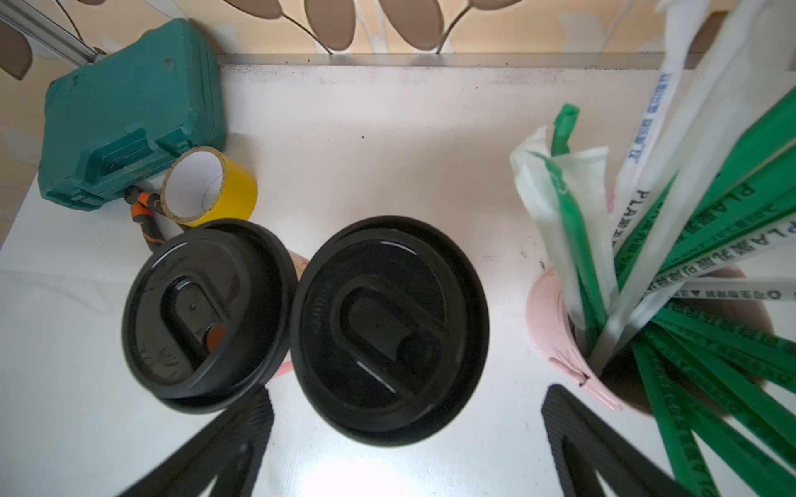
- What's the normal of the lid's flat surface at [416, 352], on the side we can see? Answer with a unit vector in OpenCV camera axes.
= (-0.24, -0.14, -0.96)
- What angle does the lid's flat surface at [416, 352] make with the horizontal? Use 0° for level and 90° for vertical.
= 6°
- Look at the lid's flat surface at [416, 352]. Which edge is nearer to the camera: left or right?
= The right edge
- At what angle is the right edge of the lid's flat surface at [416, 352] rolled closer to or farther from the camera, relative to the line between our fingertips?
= Closer to the camera by 12°
